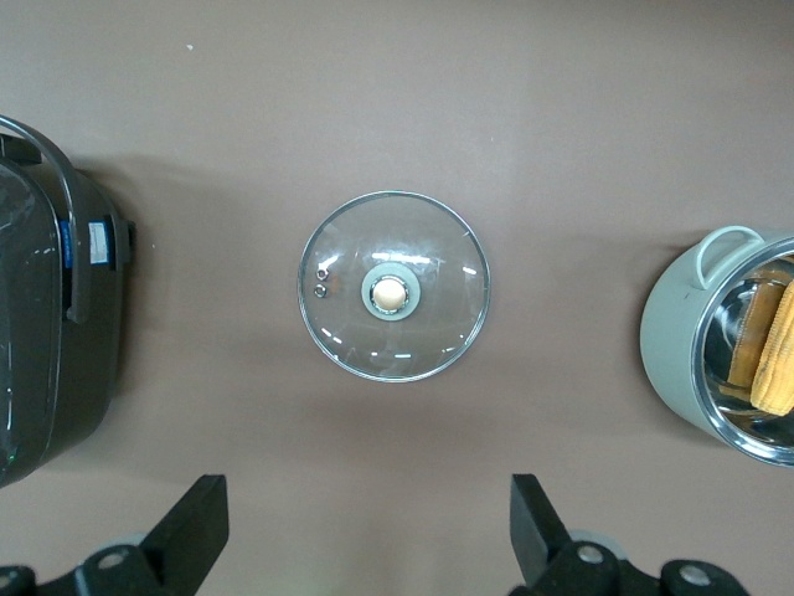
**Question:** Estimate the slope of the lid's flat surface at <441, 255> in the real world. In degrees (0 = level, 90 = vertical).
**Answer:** 0°

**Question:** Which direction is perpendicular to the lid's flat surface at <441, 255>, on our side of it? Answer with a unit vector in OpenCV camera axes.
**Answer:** (-0.04, 0.11, -0.99)

